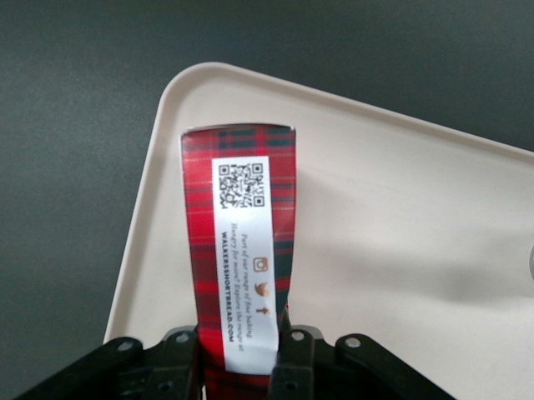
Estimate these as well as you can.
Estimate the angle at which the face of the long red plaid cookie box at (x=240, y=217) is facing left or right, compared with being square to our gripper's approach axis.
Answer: 4 degrees left.
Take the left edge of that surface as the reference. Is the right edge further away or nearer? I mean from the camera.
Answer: Nearer.
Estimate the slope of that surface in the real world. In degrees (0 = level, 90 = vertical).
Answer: 13 degrees.
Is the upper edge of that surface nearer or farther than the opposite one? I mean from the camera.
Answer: Nearer.
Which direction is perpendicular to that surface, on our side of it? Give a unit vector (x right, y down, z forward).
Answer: [-0.08, 0.15, -0.99]
